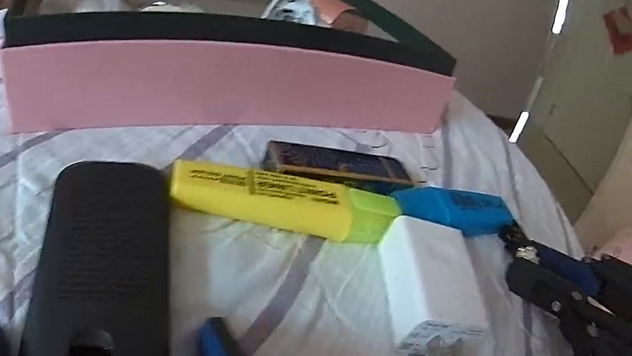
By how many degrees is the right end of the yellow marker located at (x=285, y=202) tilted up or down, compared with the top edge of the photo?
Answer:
12 degrees down
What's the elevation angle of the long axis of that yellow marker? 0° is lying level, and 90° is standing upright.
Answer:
1 degree
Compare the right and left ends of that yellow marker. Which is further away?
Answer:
the right end
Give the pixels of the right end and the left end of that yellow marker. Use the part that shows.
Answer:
(x=397, y=228) and (x=170, y=180)
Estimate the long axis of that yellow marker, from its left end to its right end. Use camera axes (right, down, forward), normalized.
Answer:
x=0.91, y=0.19, z=0.36
